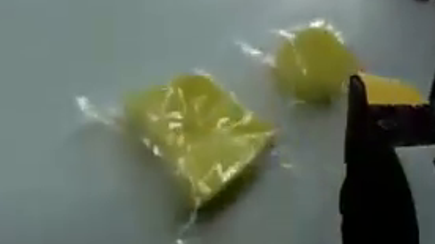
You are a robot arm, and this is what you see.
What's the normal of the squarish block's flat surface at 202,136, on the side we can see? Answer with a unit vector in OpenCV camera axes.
x=0.34, y=-0.47, z=-0.81
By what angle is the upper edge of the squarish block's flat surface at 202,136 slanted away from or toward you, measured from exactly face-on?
away by 27°
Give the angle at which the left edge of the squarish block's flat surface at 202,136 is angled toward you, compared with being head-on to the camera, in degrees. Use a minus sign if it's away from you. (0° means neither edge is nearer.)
20
